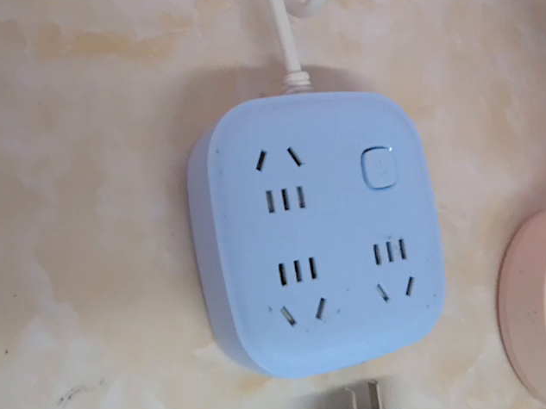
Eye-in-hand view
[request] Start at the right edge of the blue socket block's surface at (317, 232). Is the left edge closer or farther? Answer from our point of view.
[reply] Closer
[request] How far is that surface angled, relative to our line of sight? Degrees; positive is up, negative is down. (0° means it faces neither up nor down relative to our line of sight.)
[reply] 7
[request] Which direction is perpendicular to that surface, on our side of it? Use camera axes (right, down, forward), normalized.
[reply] x=0.41, y=-0.15, z=-0.90
